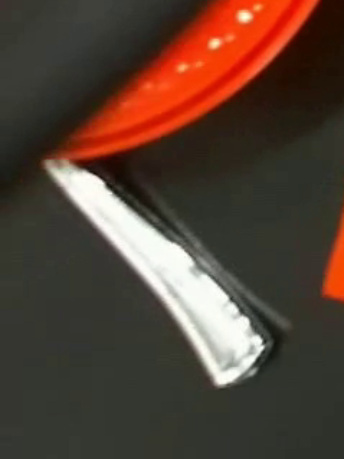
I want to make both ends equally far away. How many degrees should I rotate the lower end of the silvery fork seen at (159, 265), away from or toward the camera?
Turn it 13 degrees away from the camera.
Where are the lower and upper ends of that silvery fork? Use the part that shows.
(258, 370) and (55, 155)
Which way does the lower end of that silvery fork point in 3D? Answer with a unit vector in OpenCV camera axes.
[0.61, 0.76, -0.23]
